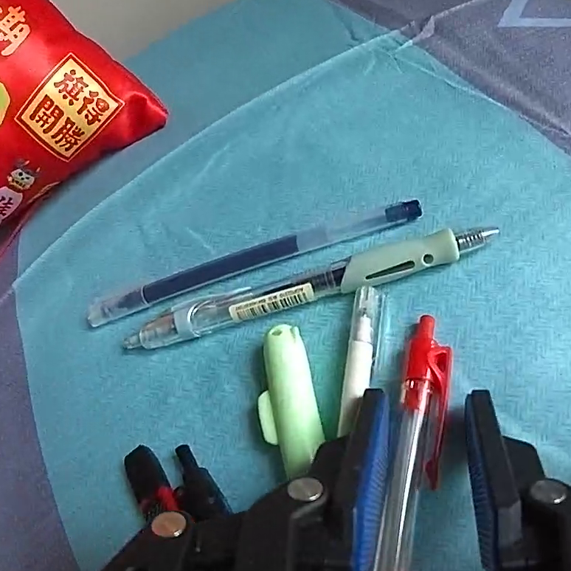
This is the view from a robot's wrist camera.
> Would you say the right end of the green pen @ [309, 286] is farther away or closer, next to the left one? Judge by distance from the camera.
closer
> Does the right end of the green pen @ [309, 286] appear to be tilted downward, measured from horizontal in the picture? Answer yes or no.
no
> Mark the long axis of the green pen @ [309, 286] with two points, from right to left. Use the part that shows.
[499, 232] and [123, 344]
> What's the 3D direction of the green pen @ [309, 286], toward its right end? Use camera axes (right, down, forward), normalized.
[0.93, -0.28, -0.26]
